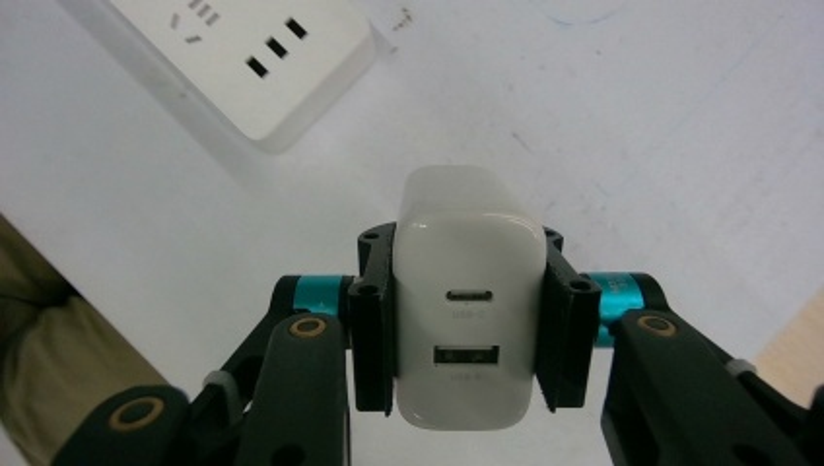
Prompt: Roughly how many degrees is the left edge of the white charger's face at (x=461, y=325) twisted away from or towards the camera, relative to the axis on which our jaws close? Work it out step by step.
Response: Normal (right, down, forward): [0.00, 0.29, -0.96]
Line between the fingertips: [1.00, 0.01, 0.01]
Result: 0°

